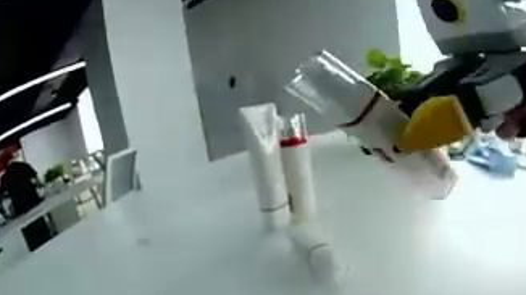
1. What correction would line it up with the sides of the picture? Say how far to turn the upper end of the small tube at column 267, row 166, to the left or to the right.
turn it right by 10 deg
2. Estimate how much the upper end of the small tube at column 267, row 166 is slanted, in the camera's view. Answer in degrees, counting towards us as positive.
9
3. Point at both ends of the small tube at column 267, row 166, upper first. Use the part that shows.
column 257, row 105 and column 277, row 227
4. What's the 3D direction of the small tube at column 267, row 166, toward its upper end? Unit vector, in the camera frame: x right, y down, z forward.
(-0.17, -0.98, -0.09)
